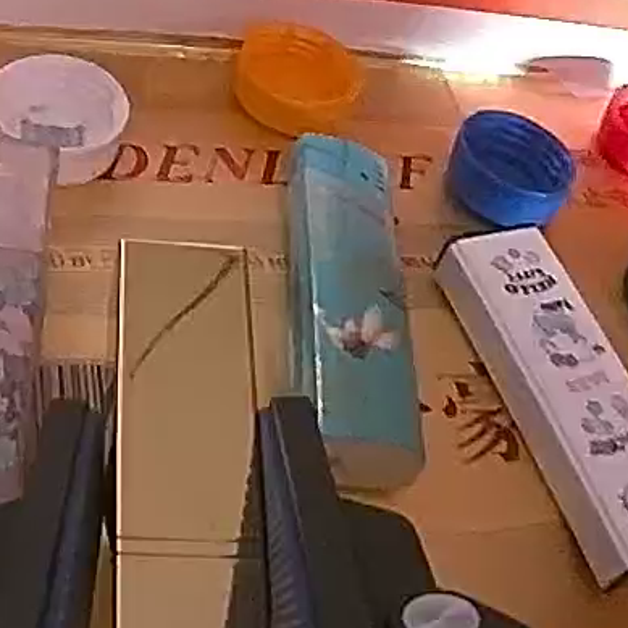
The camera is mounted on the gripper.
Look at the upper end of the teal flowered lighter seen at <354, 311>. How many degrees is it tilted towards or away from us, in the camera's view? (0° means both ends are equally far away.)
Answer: 42° away from us
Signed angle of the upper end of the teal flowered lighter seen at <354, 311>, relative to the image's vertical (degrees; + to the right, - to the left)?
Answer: -6
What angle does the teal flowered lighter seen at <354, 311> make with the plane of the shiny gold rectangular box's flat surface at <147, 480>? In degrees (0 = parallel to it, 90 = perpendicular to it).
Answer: 7°
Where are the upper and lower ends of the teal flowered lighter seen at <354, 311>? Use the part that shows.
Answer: <334, 129> and <370, 493>
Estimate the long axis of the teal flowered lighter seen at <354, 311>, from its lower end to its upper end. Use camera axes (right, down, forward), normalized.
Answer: x=-0.05, y=-0.76, z=0.65
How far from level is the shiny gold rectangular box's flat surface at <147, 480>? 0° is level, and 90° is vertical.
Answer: 5°
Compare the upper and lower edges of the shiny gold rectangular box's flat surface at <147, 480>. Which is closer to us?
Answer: the lower edge
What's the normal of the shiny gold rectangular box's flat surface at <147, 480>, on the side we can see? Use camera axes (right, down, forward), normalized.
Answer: x=0.21, y=-0.55, z=-0.81
